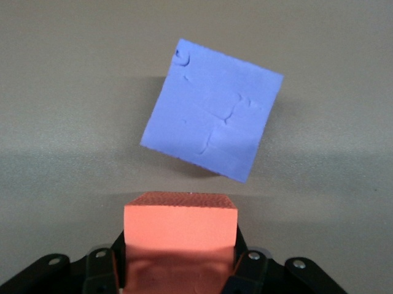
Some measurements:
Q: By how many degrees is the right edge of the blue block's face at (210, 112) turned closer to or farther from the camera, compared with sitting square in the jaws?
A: farther by 1°
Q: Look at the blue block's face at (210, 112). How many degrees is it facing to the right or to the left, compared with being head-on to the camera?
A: right by 4°
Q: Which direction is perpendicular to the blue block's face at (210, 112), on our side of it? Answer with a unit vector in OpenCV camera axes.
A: (0.00, -0.06, -1.00)
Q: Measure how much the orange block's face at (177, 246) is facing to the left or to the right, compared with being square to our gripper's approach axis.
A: 0°
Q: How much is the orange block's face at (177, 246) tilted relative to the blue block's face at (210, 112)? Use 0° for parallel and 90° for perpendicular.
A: 5°
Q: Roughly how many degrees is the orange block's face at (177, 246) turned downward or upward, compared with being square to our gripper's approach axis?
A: up by 3°
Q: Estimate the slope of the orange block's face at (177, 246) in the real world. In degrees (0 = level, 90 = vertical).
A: 5°
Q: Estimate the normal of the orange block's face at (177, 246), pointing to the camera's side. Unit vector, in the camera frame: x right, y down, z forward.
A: (-0.01, 0.03, -1.00)
